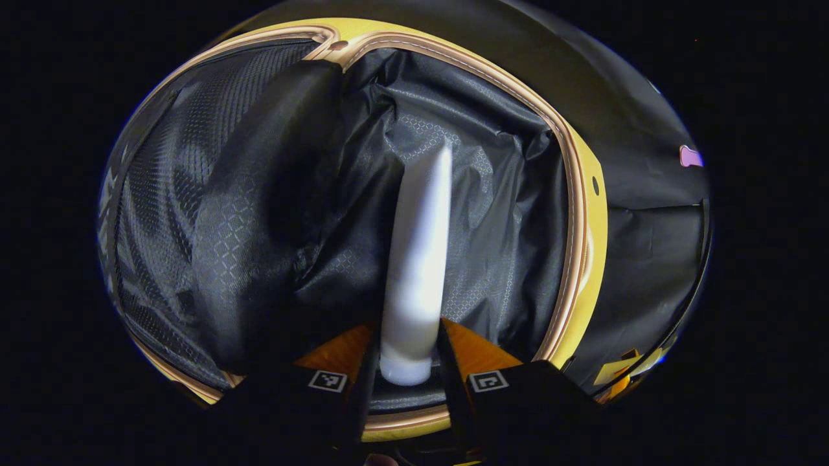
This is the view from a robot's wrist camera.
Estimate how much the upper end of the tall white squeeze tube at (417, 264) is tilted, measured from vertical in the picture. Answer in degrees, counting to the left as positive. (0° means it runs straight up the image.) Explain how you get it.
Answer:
Ends: upper (430, 141); lower (401, 385)
Result: -7
